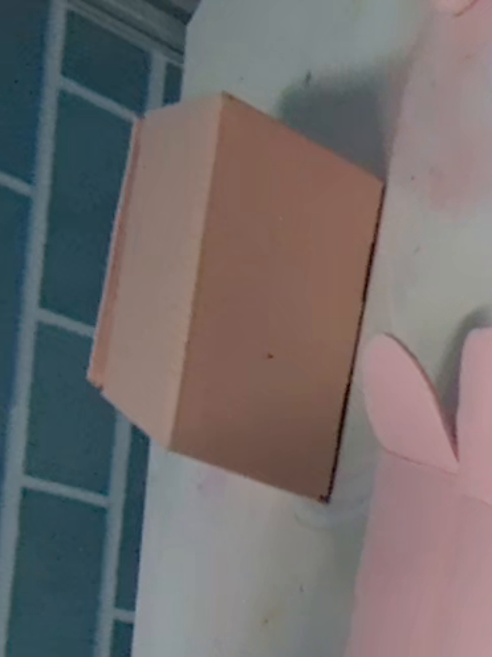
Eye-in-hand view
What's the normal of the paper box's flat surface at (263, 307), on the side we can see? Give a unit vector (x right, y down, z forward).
(0.21, 0.06, -0.98)
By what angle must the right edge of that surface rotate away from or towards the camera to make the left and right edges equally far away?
turn it 13° towards the camera
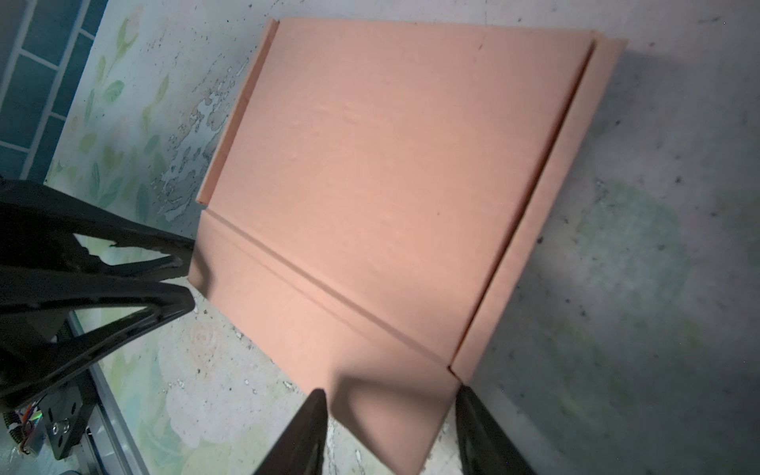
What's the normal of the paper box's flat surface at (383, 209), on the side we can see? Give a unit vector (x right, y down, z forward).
(-0.44, -0.17, -0.88)
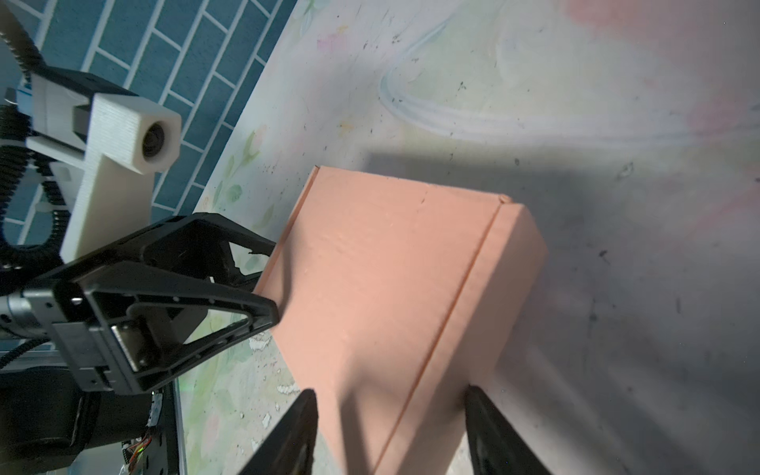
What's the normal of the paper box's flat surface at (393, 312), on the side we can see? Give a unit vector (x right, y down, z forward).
(-0.67, -0.38, -0.64)
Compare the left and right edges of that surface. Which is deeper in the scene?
left
